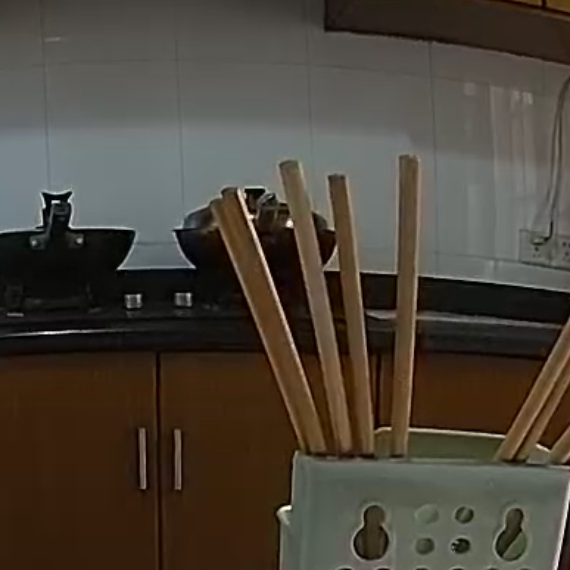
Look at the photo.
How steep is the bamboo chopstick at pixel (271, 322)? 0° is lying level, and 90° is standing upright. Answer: 63 degrees
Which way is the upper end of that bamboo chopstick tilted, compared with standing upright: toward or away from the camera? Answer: toward
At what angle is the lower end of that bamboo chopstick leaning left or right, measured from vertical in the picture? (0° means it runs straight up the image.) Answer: right by 19 degrees
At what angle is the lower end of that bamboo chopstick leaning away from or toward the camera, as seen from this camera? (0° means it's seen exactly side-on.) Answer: away by 22 degrees
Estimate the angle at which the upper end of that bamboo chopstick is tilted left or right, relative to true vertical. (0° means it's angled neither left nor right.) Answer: left by 19 degrees
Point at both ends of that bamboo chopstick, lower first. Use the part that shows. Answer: (316, 456) and (222, 190)
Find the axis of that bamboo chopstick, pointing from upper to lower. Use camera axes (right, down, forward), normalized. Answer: x=0.29, y=0.90, z=0.34
